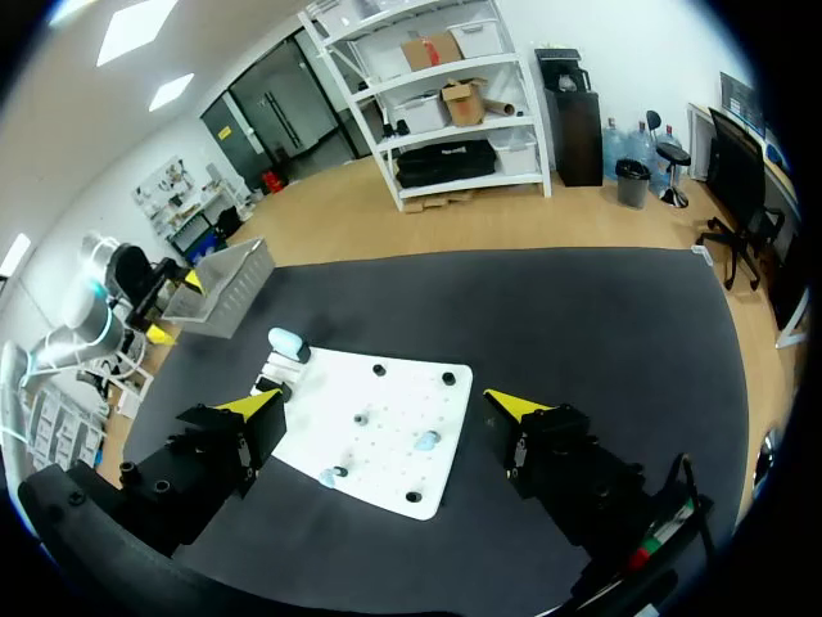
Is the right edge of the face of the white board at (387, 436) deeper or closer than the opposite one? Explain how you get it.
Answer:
Normal (right, down, forward): (-0.31, -0.61, -0.73)
Result: closer
